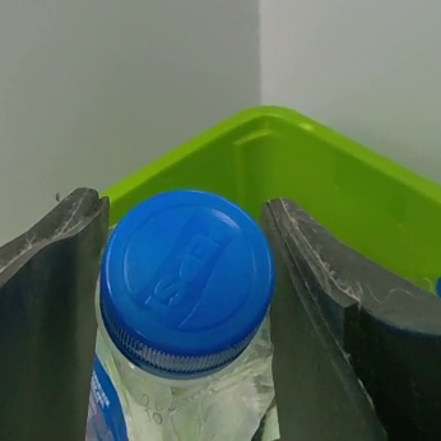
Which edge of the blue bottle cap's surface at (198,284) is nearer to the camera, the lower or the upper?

The lower edge.

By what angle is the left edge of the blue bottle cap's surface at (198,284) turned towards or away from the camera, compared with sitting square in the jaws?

2° towards the camera.

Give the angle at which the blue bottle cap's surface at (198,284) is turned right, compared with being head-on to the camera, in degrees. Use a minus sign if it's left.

3

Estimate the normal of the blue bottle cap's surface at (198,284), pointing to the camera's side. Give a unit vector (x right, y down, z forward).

x=0.08, y=-0.29, z=-0.95

